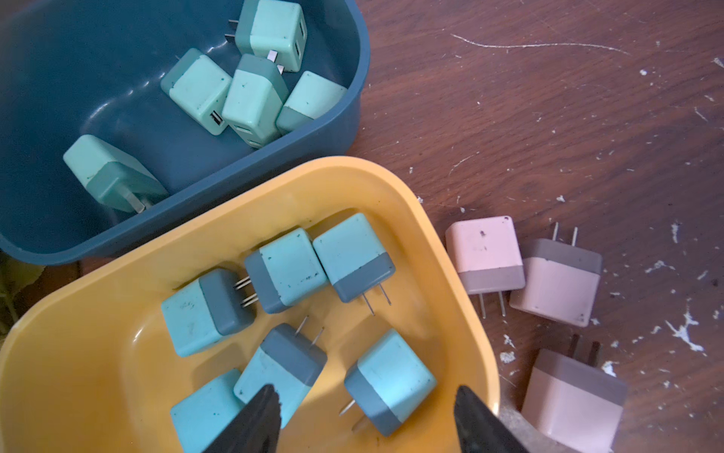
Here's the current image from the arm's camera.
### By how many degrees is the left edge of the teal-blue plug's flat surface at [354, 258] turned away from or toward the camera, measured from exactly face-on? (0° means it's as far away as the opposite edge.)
6° away.

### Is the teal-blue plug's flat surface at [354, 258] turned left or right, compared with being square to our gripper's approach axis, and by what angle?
6° left.

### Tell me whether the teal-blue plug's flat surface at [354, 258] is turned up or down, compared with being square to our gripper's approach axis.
Up.

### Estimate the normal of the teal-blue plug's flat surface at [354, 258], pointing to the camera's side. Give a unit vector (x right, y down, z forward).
[-0.08, -0.22, -0.97]

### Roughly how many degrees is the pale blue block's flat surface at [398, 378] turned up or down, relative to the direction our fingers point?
36° up.

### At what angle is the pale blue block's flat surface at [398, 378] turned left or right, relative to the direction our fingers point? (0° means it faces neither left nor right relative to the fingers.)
1° left.

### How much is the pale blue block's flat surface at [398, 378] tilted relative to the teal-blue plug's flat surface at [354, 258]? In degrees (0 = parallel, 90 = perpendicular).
4°.

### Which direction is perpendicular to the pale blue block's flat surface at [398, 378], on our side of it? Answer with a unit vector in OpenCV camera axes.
[-0.02, -0.22, -0.97]

